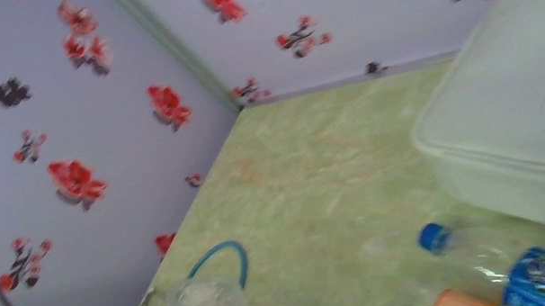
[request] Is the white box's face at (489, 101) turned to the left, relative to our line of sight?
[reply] yes
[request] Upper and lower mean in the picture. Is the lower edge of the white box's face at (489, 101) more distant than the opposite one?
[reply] no
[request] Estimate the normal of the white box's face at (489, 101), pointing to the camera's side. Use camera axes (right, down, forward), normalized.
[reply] [-0.62, -0.57, -0.54]
